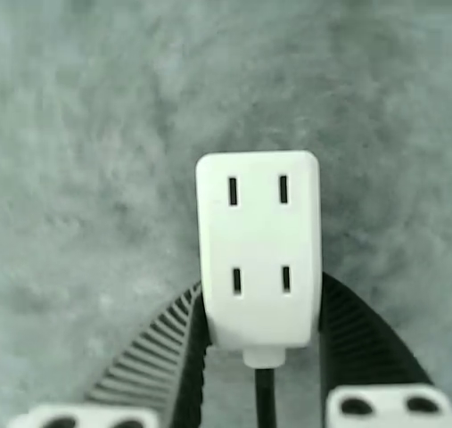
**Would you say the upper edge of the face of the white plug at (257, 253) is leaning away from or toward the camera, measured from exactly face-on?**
Toward

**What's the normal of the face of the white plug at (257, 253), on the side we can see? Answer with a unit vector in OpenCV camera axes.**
x=-0.14, y=0.22, z=-0.97

